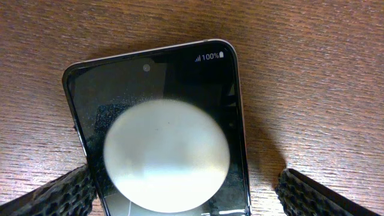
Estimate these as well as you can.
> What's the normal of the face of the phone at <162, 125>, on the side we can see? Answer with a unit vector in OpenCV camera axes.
[-0.01, 0.17, -0.99]
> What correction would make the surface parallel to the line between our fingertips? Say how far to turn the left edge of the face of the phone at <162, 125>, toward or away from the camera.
Turn it toward the camera by 1°
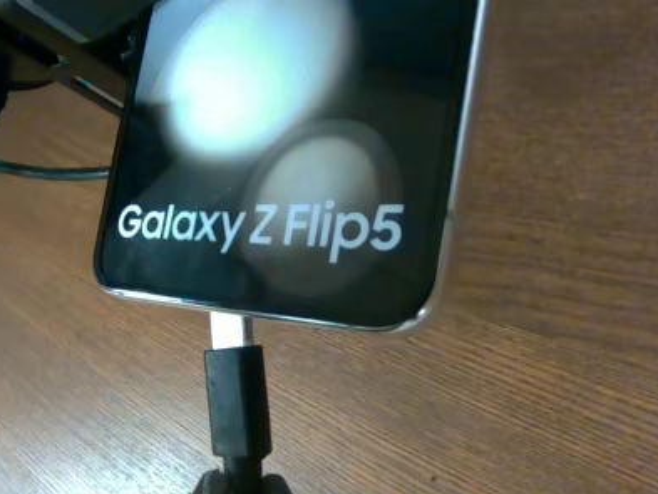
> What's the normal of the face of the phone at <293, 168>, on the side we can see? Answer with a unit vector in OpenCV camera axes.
[-0.39, -0.23, -0.89]
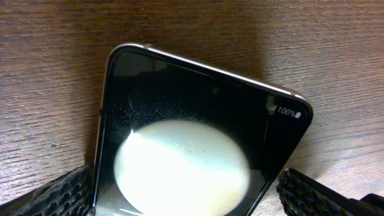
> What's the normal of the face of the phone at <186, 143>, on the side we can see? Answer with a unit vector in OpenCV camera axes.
[0.01, 0.40, -0.92]
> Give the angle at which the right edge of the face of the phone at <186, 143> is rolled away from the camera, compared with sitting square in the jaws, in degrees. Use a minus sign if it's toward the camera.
1
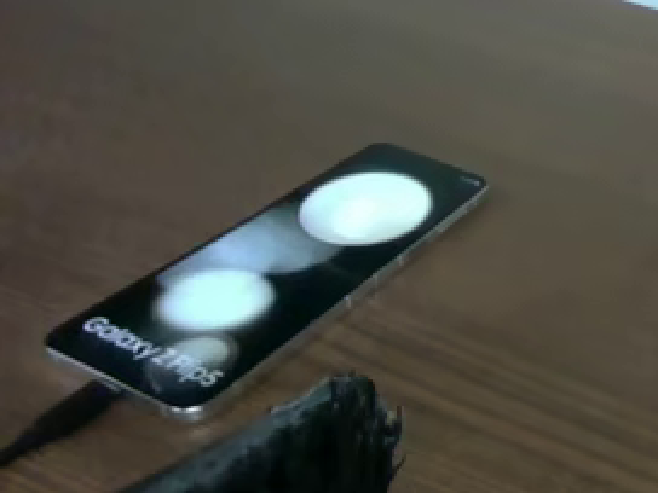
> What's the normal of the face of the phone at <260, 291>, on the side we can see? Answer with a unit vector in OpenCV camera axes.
[-0.11, -0.78, -0.62]
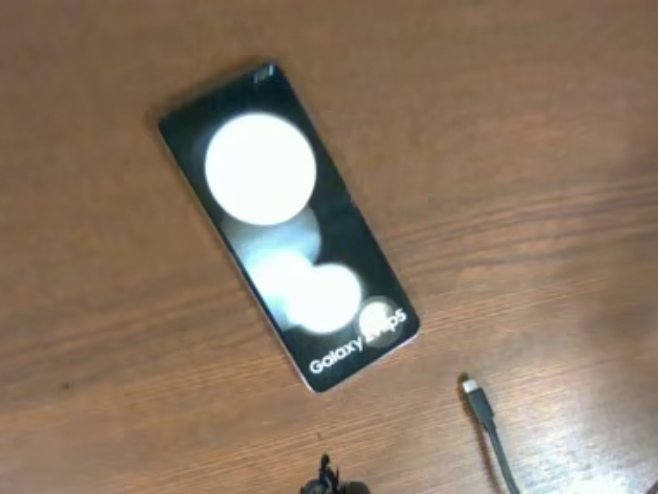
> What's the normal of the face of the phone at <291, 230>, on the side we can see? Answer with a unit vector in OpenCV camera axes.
[0.17, -0.08, -0.98]
